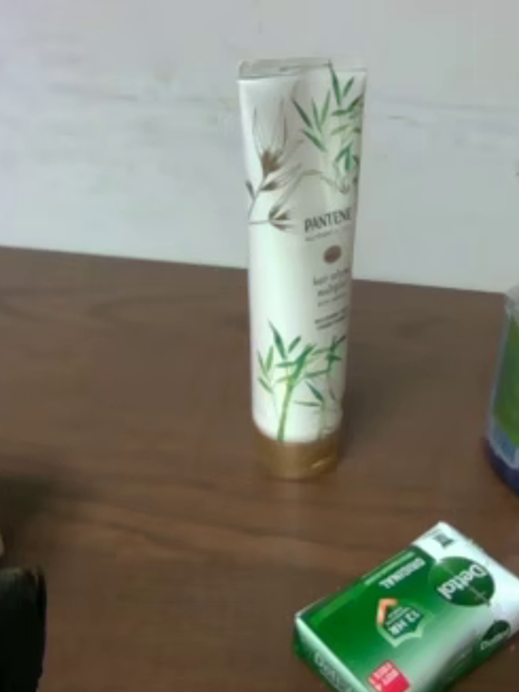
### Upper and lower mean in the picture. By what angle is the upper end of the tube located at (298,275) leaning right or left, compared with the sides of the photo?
1° right

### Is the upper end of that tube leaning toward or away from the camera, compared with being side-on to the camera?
toward

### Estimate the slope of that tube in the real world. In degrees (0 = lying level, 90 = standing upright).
87°

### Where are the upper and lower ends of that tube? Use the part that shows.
(304,56) and (293,477)

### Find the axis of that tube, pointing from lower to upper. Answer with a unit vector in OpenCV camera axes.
x=0.00, y=-0.90, z=-0.43

